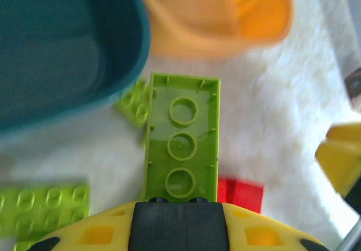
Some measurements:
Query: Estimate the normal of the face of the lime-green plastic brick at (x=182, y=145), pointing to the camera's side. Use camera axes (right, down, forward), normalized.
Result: (0.14, -0.18, -0.97)
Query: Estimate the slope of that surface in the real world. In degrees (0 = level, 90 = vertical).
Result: 22°
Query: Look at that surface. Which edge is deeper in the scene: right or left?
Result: the right edge
